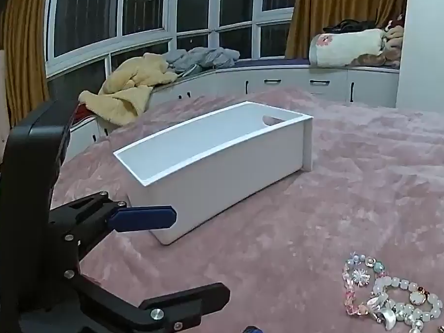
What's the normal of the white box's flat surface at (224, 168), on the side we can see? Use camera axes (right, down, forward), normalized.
x=0.56, y=0.37, z=-0.74

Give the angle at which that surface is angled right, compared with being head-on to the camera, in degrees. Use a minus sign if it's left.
38

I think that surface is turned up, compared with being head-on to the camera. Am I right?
No.

